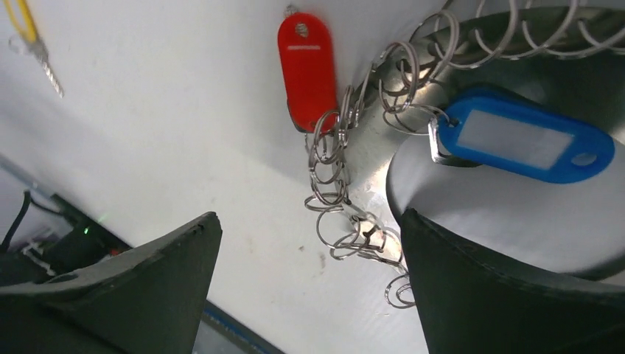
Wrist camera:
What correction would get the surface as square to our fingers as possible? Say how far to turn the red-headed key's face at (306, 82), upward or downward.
Turn it downward by 14°.
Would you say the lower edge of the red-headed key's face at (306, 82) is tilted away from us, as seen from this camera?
Yes.
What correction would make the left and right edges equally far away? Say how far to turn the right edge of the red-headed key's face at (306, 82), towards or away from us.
Turn it away from us by 13°.
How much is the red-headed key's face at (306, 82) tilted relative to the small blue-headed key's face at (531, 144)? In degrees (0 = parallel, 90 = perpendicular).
14°.
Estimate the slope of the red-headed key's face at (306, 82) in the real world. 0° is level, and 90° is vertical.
18°.
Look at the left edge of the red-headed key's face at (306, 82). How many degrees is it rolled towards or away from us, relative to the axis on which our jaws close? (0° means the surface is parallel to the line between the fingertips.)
Away from us by 12°.
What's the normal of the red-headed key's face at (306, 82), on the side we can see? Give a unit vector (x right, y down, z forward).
(-0.20, 0.58, -0.79)
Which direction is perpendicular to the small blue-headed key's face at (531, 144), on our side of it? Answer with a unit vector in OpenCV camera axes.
(-0.41, 0.61, -0.68)
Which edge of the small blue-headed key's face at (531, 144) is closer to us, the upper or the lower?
The upper edge.
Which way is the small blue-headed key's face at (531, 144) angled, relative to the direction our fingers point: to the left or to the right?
To the left.
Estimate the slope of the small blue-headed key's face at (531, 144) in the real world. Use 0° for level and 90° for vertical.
4°.
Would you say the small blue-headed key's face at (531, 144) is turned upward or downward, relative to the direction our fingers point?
Upward.
